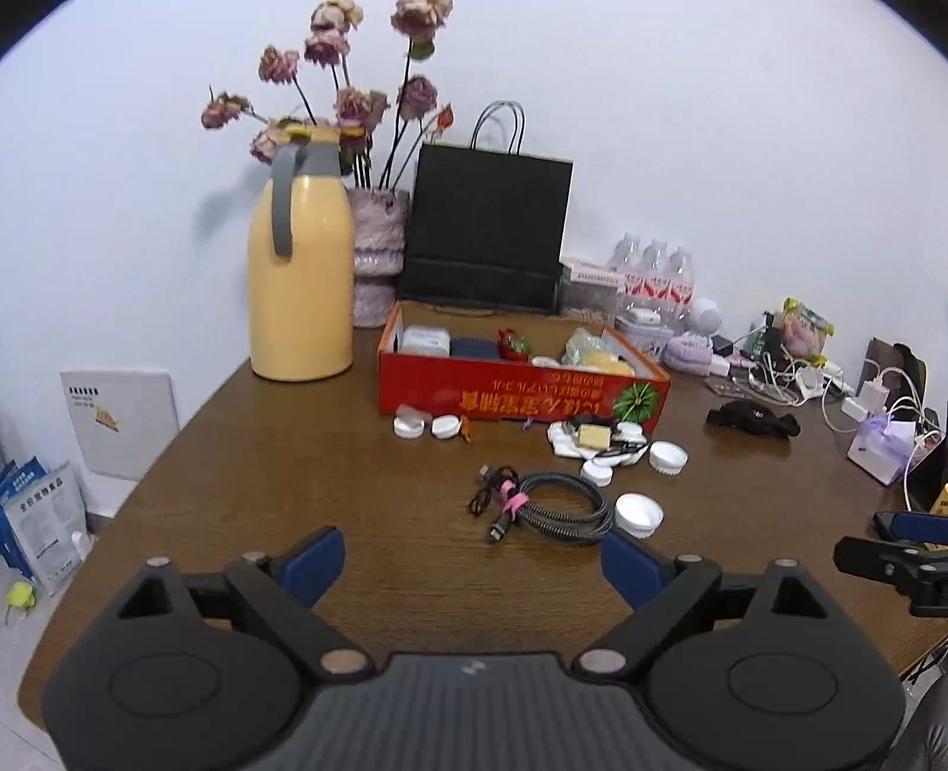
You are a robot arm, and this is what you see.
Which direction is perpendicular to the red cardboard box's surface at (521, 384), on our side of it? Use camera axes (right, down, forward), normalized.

x=0.08, y=0.43, z=-0.90

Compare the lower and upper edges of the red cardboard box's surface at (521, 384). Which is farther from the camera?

lower

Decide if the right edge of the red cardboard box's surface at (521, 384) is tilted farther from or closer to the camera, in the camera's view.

farther

